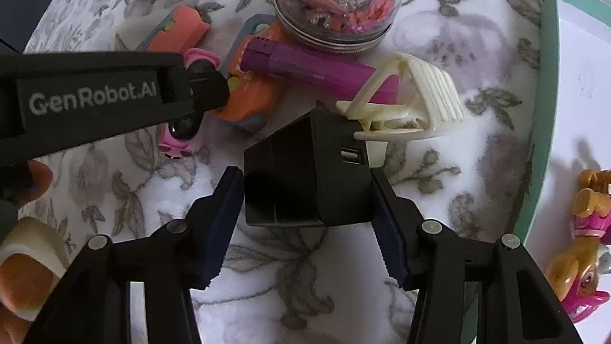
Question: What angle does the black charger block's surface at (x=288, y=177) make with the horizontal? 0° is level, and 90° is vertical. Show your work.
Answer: Normal (right, down, forward): [-0.73, -0.04, -0.68]
Up: [-0.27, -0.14, -0.95]
Result: 32 degrees.

